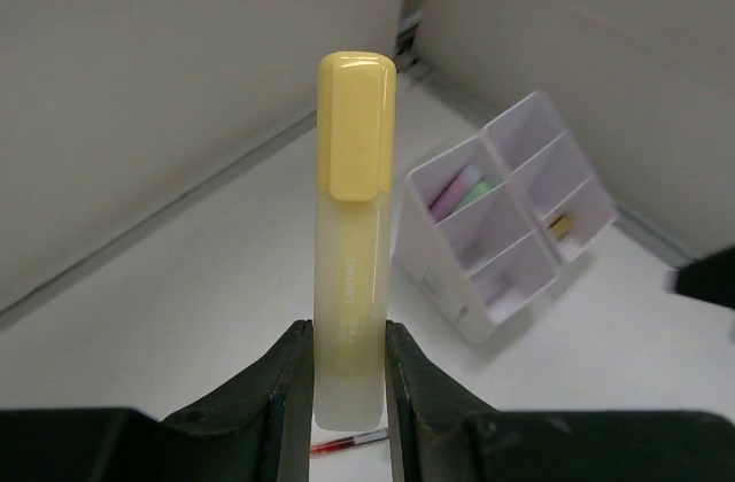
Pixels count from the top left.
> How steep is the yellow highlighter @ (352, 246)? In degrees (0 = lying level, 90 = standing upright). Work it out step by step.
Ends: lower (345, 429); upper (360, 52)
Axis, upper to lower (right, down, forward): [-0.04, 1.00, 0.09]
Up: [0.08, -0.53, -0.84]
Result: 37°
